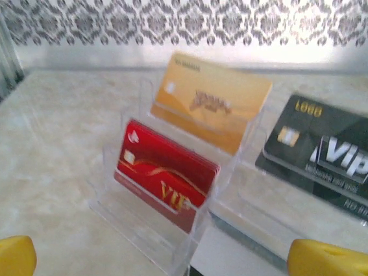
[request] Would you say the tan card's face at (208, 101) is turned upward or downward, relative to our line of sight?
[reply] Up.
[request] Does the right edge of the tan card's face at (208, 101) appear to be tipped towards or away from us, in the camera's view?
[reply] Towards.
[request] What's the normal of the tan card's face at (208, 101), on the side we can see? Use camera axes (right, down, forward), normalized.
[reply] x=-0.46, y=-0.09, z=-0.88
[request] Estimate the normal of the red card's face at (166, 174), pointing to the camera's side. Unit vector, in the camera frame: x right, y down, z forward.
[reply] x=-0.52, y=0.08, z=-0.85
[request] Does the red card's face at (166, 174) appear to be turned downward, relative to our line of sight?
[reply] Yes.
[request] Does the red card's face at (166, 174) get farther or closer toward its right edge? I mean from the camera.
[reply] Closer.
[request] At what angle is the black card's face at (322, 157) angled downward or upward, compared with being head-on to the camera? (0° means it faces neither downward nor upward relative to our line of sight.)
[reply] 4 degrees up.
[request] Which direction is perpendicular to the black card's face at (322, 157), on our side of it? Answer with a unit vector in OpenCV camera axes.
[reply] x=-0.44, y=-0.14, z=-0.88
